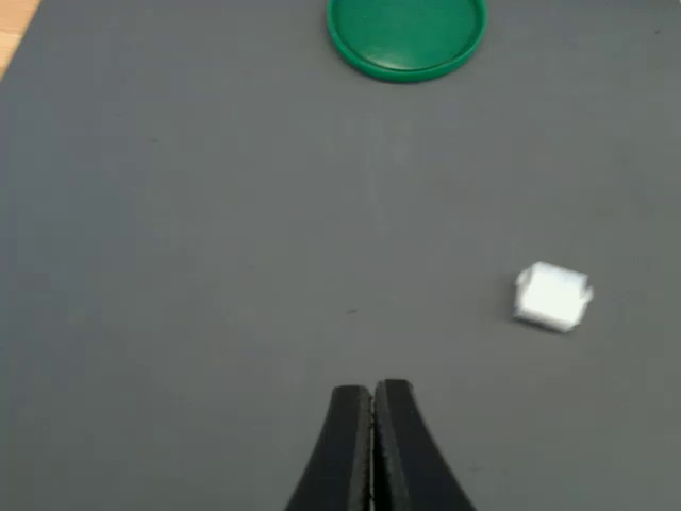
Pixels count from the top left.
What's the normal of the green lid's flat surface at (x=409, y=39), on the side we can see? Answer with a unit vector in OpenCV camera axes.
x=-0.02, y=-0.43, z=-0.90
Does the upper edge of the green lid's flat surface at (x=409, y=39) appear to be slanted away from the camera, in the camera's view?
yes
